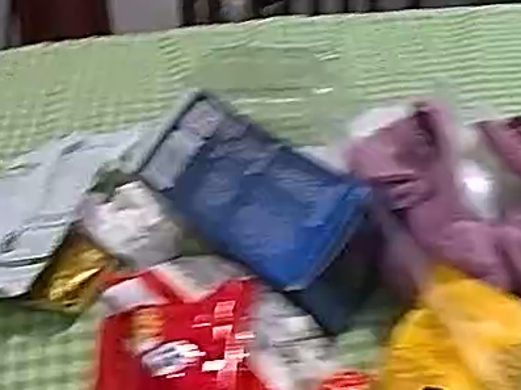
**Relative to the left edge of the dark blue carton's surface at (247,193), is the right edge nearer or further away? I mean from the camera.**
Nearer

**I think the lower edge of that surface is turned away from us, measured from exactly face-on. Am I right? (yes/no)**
No

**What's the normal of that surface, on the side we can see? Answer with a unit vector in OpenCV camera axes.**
[-0.36, -0.47, -0.81]

